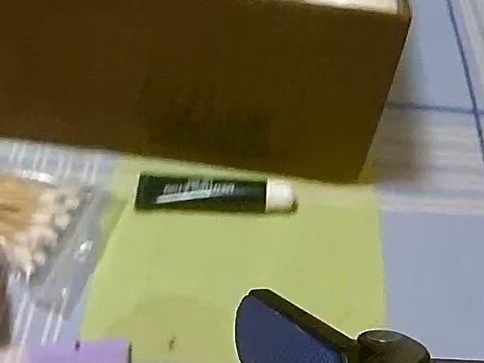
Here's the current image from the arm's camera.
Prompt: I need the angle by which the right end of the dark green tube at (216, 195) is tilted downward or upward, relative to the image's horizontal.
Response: Down by 3 deg

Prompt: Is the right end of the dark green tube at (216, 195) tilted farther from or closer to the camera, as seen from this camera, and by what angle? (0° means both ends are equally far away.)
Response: Closer by 4 deg

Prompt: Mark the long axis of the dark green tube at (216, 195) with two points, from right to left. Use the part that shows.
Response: (297, 199) and (135, 190)

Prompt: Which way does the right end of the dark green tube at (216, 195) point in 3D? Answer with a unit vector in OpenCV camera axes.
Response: x=1.00, y=0.05, z=-0.03

